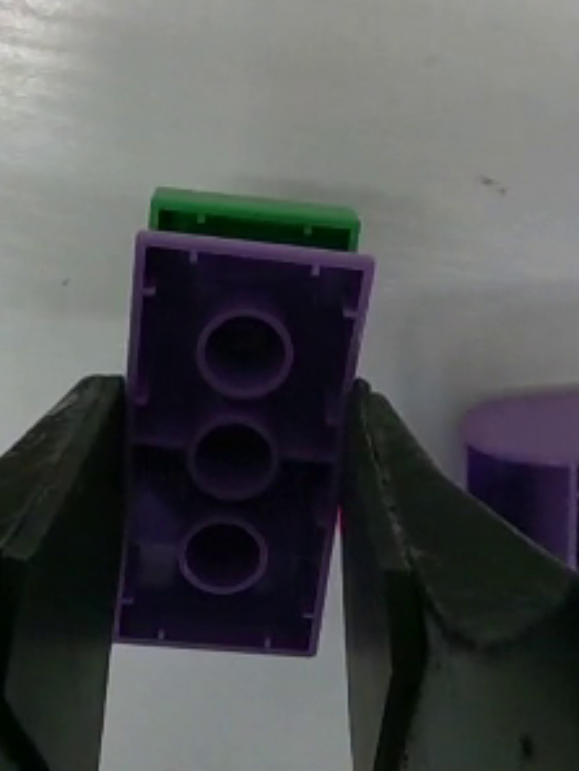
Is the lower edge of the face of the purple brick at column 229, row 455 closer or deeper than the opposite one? deeper
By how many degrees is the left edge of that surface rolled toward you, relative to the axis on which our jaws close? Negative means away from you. 2
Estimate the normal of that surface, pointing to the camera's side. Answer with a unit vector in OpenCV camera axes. [0.03, 0.36, -0.93]
